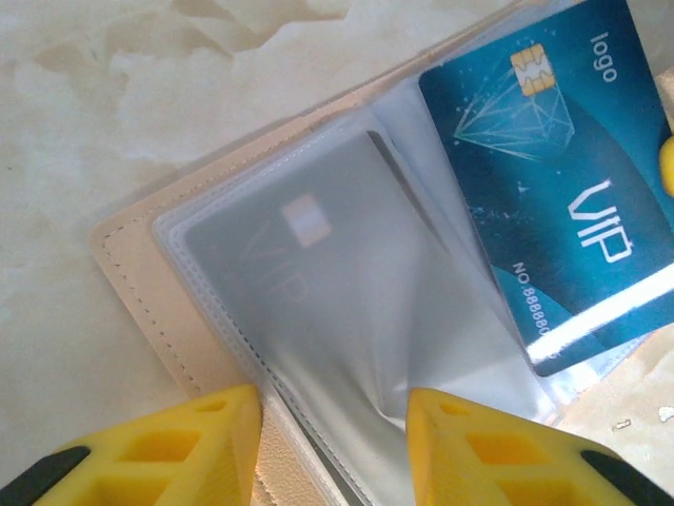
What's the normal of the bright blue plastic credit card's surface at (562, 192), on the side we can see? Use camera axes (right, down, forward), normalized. (-0.03, 0.07, -1.00)
